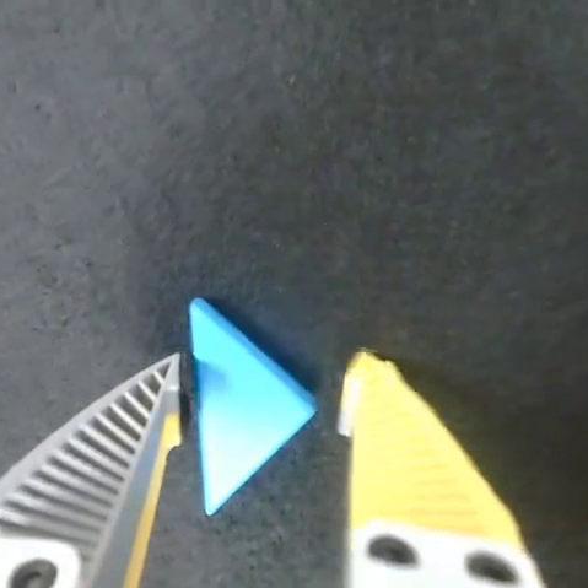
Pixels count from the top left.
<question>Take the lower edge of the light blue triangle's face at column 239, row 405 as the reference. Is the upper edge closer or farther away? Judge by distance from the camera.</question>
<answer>Closer</answer>
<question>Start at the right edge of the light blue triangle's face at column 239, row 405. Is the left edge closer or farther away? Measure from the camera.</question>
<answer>Farther away</answer>
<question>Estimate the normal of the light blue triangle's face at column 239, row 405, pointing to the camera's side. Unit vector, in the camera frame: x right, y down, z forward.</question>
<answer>(-0.10, 0.21, -0.97)</answer>
